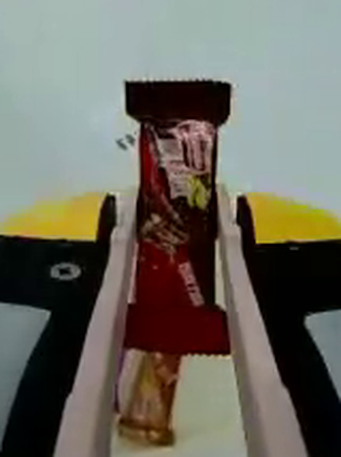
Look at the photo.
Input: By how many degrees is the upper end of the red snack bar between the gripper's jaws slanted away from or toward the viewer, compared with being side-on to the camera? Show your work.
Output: Ends: upper (181, 82); lower (174, 354)
Axis, lower to upper (right, down, forward): x=0.03, y=-1.00, z=0.07
Result: Away by 6°
